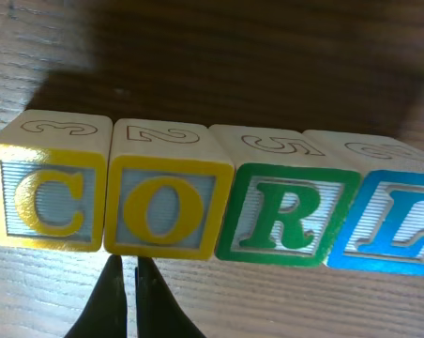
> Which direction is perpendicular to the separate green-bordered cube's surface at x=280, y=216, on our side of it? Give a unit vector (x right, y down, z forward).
(0.24, 0.39, -0.89)
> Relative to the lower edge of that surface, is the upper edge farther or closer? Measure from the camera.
closer
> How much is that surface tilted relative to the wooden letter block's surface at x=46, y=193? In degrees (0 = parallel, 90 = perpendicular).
1 deg
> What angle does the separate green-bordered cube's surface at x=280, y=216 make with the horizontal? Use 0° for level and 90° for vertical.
2 deg
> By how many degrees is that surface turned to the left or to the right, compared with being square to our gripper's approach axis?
left by 1 deg
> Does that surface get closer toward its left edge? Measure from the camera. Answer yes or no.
yes
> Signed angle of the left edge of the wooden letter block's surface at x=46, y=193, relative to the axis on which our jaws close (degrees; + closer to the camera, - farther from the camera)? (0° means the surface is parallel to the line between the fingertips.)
-1
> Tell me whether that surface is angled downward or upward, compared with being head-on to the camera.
down
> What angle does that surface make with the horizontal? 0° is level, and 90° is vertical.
2 deg
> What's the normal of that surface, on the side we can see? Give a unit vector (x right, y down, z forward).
(0.23, 0.38, -0.90)
